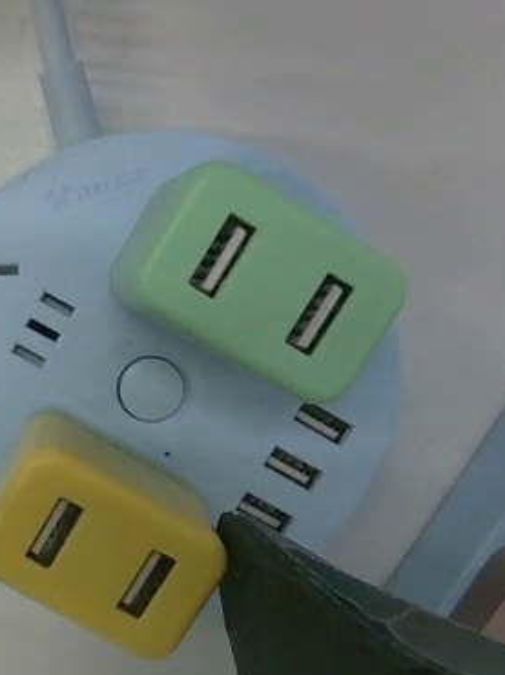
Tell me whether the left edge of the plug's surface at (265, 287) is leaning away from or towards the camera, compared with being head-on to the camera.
Towards
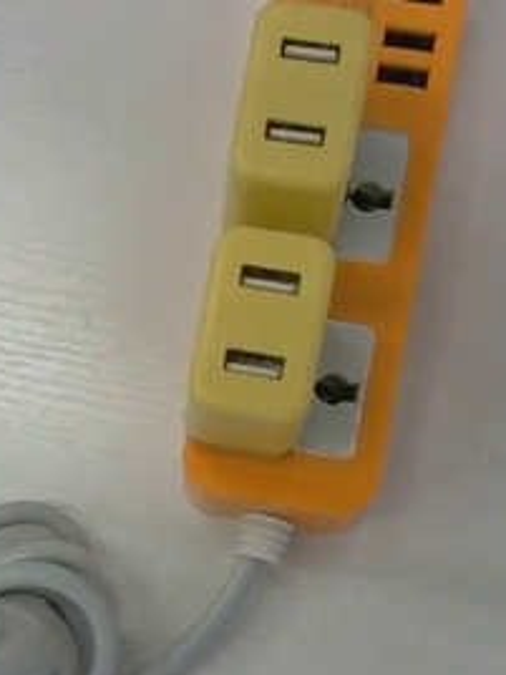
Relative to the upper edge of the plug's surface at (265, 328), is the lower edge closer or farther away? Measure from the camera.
Closer
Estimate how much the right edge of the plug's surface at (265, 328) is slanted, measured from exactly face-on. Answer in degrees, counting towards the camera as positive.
-3
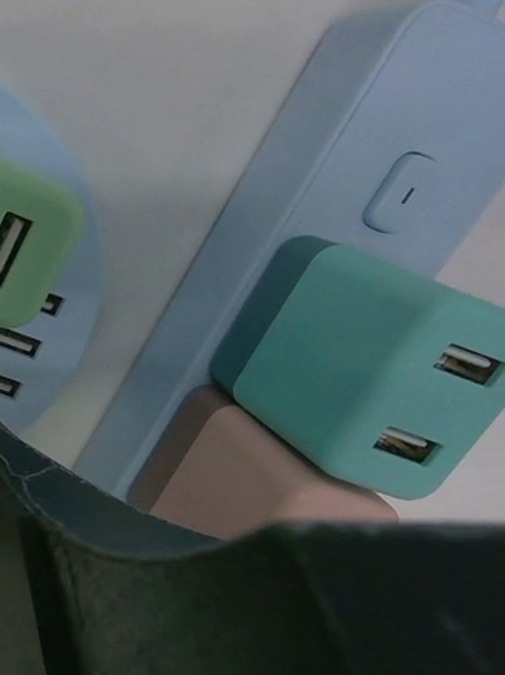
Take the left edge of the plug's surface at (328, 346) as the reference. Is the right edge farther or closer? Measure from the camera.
Closer
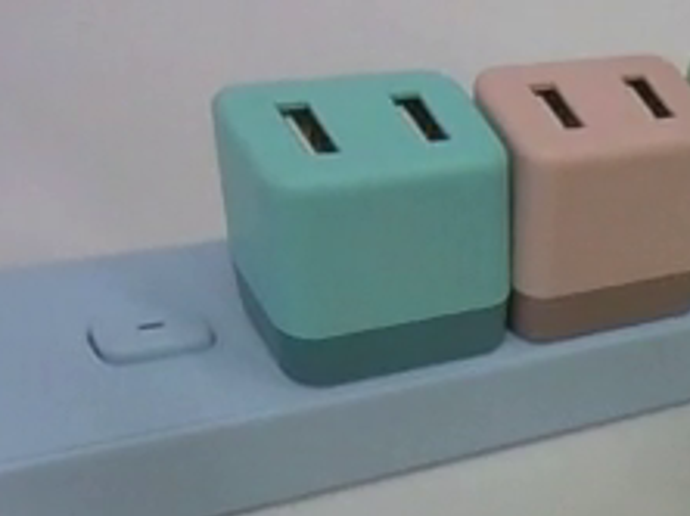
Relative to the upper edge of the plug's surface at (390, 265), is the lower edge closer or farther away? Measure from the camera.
Farther away
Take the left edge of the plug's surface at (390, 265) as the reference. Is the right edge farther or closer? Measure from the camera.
Farther
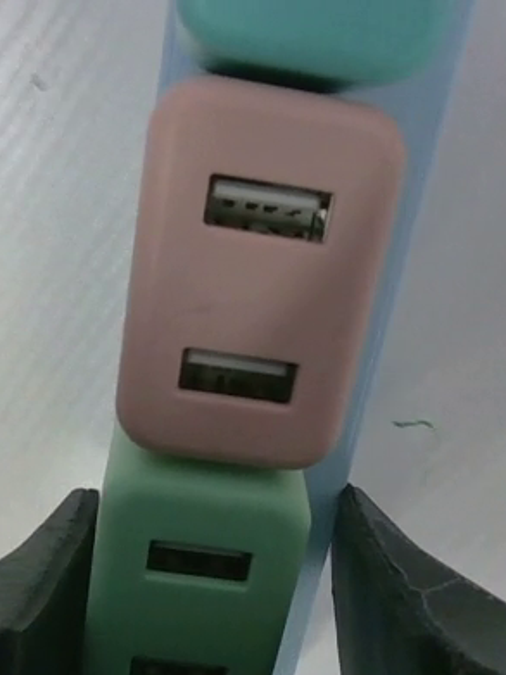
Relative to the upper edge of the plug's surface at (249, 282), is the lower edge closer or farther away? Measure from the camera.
Farther away
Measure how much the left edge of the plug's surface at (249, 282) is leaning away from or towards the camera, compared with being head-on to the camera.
4 degrees towards
